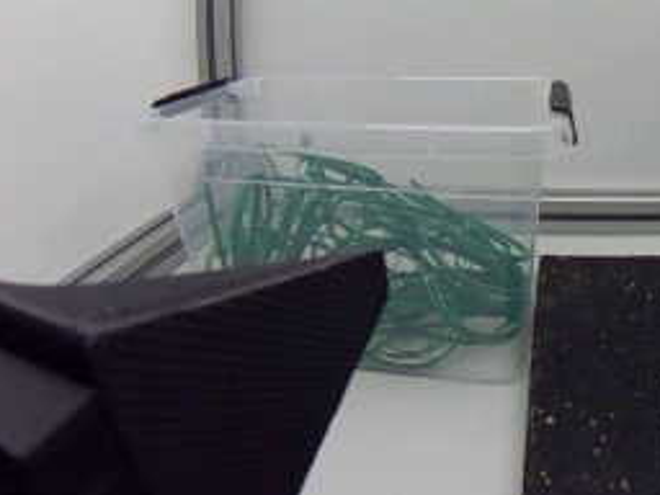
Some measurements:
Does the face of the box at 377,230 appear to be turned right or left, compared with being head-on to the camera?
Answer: left
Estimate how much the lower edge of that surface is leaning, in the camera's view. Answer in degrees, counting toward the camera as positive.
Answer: -32
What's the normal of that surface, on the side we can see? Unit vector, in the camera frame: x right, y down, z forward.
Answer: x=-0.37, y=0.52, z=-0.77
